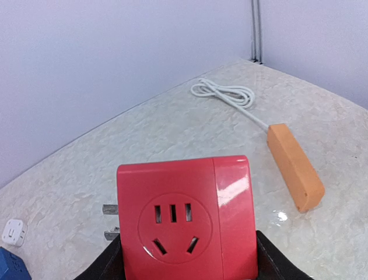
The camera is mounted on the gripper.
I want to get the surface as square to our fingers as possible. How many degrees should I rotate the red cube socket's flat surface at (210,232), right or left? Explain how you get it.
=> Normal (right, down, forward): [-0.04, -0.27, -0.96]
Fingers: [0.01, -0.44, 0.90]
Result: Turn it 1° right
